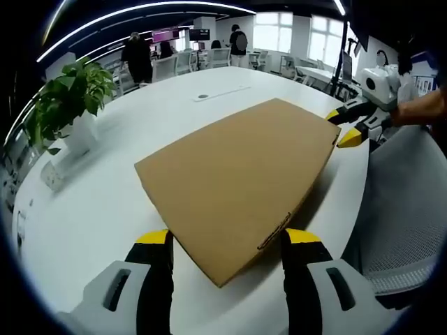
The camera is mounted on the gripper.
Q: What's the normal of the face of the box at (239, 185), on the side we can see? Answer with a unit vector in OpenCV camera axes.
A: (-0.02, -0.67, -0.74)
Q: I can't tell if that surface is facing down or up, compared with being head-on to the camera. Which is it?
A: Up.
